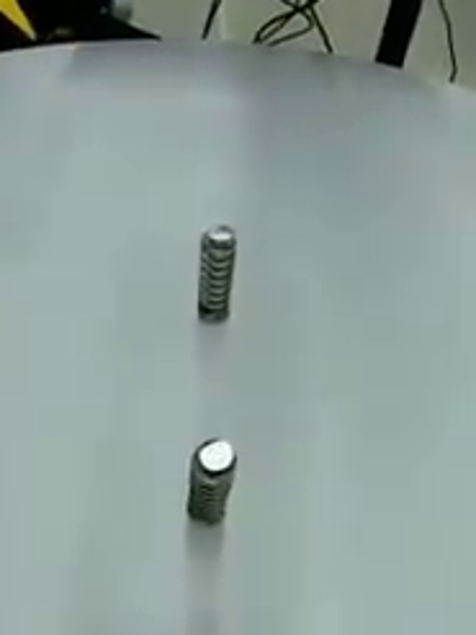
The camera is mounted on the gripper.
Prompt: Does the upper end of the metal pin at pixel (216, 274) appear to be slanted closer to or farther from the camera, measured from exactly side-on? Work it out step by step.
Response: Ends: upper (220, 226); lower (212, 322)
Axis, lower to upper (right, down, forward): (0.10, -0.60, -0.79)
Result: Closer

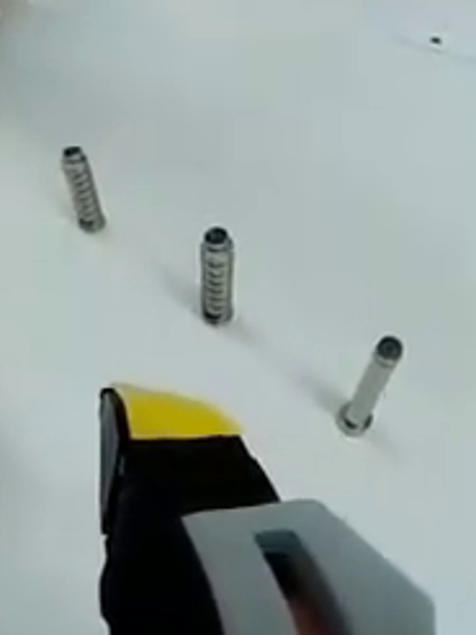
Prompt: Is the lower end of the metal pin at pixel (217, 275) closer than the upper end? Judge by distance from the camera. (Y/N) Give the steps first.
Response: Ends: lower (217, 323); upper (216, 227)
Axis, upper to lower (right, down, forward): (-0.02, 0.57, 0.82)
Result: N

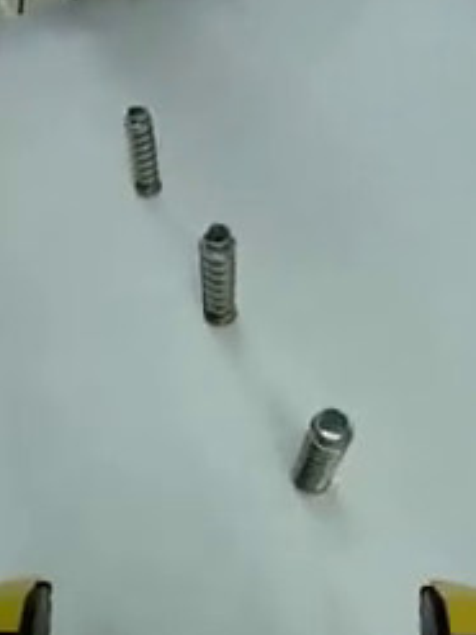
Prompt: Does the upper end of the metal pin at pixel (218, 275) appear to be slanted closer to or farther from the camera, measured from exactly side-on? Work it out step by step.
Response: Ends: upper (216, 224); lower (219, 325)
Axis, lower to upper (right, down, forward): (0.01, -0.58, -0.81)
Result: Closer

